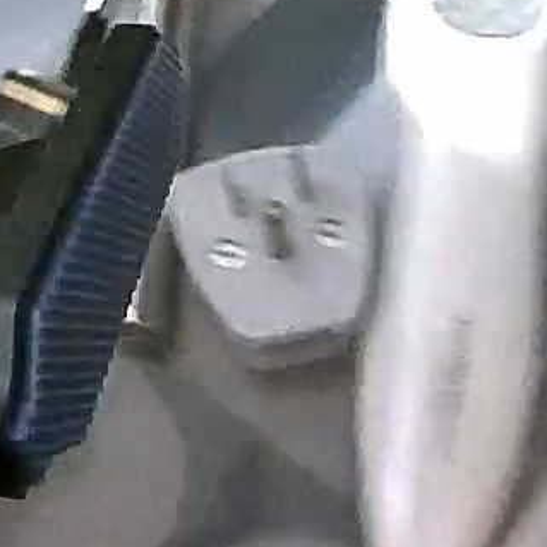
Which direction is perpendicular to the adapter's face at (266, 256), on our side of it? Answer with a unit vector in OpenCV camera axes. x=-0.08, y=-0.29, z=-0.95
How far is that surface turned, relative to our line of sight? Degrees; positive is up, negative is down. 18
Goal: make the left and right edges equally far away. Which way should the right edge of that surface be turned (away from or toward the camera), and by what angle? turn it away from the camera by 5 deg
